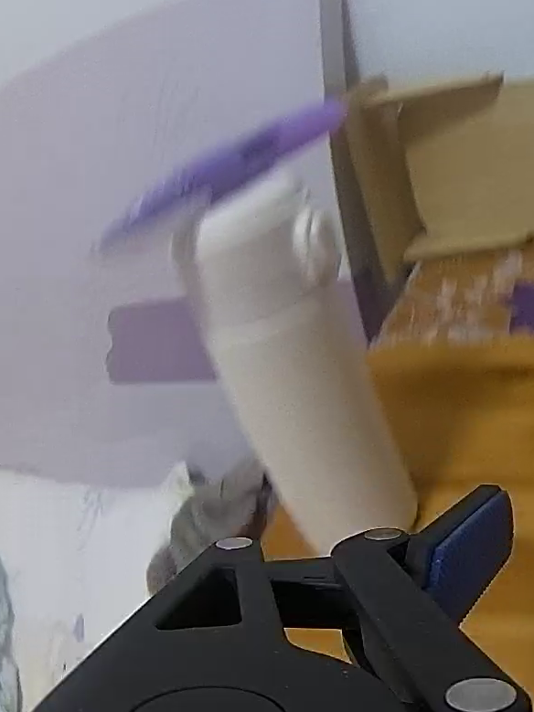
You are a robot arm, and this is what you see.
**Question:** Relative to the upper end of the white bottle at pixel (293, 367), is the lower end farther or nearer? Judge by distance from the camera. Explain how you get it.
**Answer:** Ends: lower (371, 545); upper (234, 184)
Axis, upper to lower (right, down, forward): x=0.34, y=0.83, z=0.45
Result: Farther.

